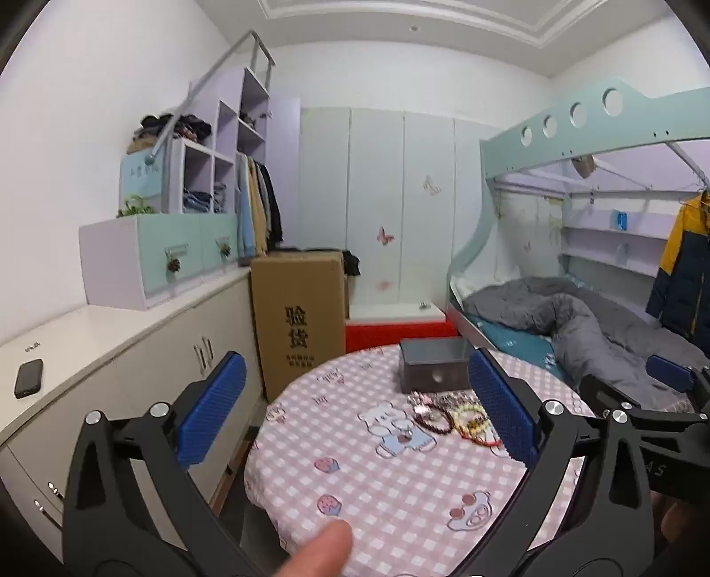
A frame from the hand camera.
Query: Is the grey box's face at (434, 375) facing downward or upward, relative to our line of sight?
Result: Down.
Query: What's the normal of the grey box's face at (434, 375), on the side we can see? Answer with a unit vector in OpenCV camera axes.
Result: (-0.06, 0.24, -0.97)
